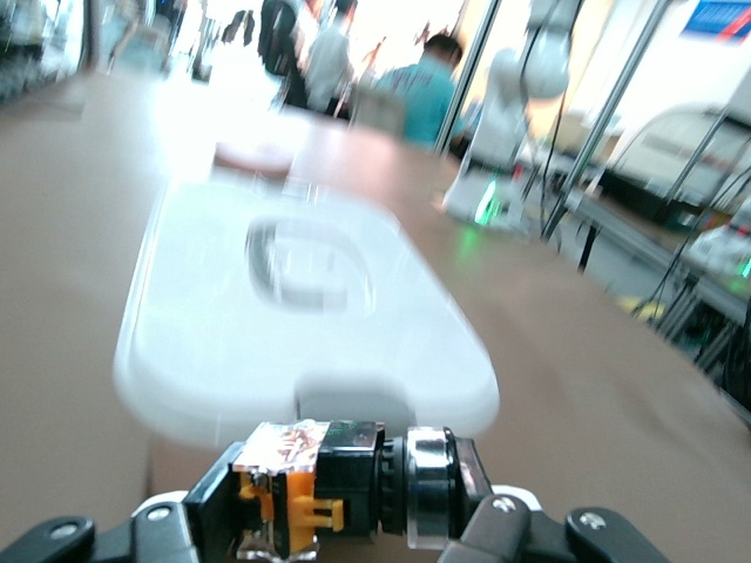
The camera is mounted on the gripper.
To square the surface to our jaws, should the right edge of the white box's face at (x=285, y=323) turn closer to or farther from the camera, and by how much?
Turn it closer to the camera by 17°.
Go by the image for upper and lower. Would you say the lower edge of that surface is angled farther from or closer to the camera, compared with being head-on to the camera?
Closer.
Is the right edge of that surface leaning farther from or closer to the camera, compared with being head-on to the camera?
Farther.
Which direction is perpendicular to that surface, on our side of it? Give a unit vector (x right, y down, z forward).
[0.27, -0.84, -0.47]
